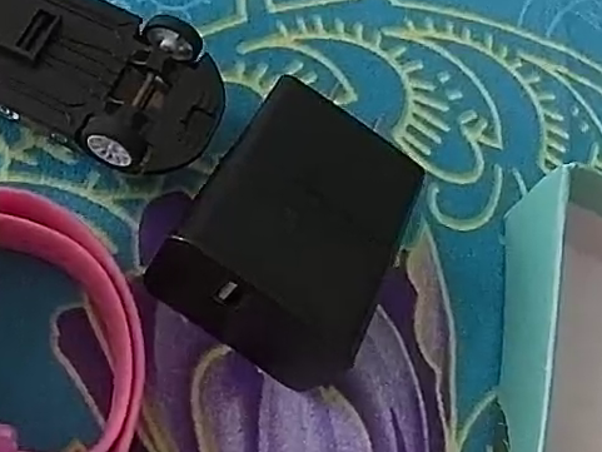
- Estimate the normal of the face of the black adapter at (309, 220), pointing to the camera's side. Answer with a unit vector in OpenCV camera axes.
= x=0.39, y=-0.40, z=-0.83
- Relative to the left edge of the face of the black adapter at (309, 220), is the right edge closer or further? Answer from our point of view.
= Further
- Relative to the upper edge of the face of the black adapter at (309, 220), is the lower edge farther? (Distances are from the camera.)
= No
